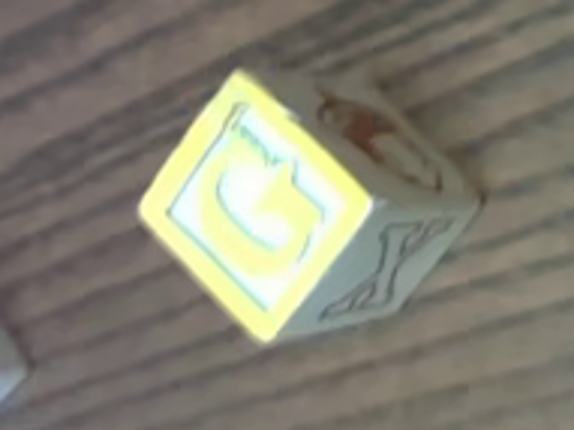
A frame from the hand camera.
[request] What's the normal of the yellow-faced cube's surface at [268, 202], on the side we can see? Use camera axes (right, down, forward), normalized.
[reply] x=-0.64, y=0.04, z=-0.77
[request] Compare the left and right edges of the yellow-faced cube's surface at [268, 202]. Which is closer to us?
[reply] The right edge
